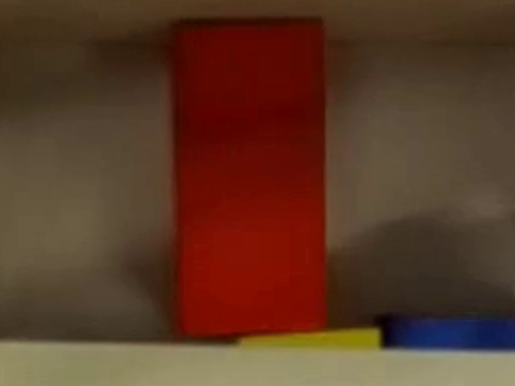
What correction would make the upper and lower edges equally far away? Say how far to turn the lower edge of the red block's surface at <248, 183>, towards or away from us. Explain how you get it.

Normal (right, down, forward): (-0.01, -0.01, -1.00)
Result: turn it 1° away from us

